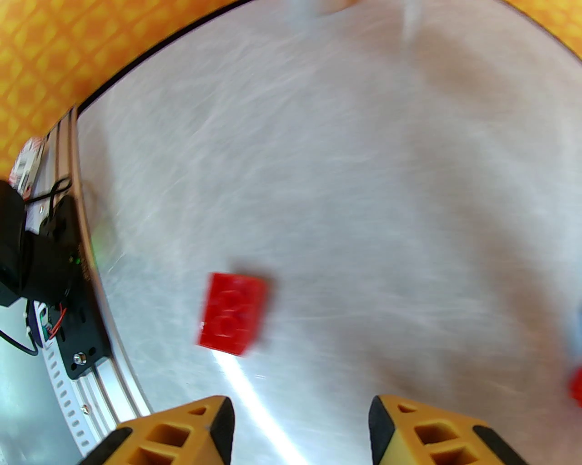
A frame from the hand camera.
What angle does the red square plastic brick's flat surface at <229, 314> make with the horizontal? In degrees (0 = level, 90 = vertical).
2°.
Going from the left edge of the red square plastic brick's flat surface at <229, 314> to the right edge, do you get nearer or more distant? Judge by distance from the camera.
Nearer.
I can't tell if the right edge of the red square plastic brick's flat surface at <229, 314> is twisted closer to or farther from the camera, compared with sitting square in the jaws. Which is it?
Closer.
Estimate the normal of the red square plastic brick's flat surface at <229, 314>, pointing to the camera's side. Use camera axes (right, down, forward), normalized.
x=-0.17, y=-0.36, z=-0.92
